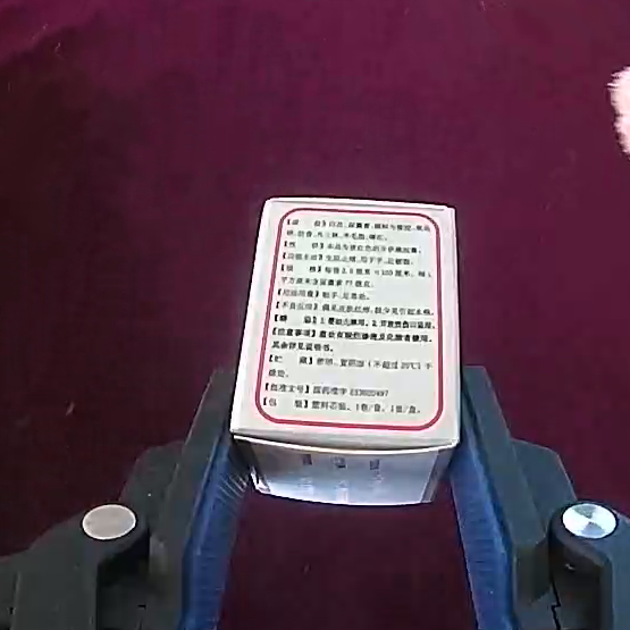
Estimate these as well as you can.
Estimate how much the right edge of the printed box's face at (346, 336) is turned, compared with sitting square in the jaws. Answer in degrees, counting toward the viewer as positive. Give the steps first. Normal (right, down, forward): [-0.03, -0.52, -0.86]
Line between the fingertips: [1.00, 0.01, -0.02]
Result: 1
